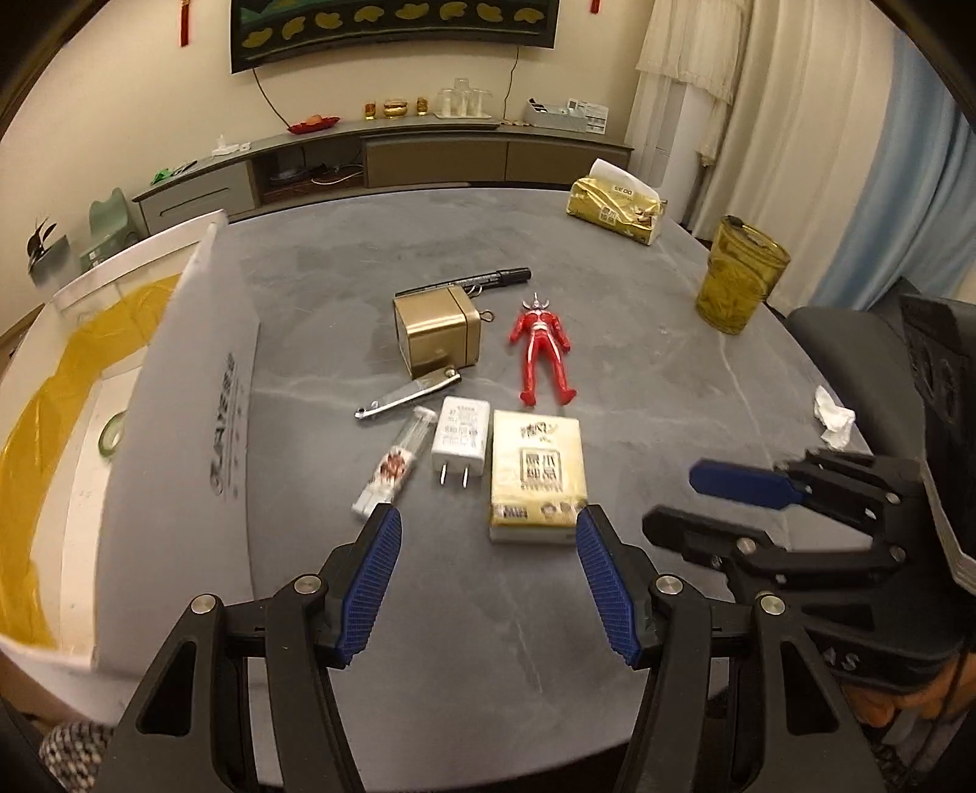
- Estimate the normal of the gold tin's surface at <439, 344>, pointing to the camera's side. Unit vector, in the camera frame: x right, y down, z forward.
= [0.35, 0.71, -0.61]
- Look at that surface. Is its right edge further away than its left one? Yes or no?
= Yes
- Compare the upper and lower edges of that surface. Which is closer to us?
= Upper
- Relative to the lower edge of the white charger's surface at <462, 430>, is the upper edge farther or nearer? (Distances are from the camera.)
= Farther
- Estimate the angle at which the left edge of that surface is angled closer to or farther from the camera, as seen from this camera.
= 1° closer
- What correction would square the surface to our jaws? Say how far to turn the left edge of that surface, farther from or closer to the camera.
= Turn it 3° farther from the camera
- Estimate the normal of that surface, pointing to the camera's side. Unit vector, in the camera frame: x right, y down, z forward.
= [0.07, -0.66, -0.75]
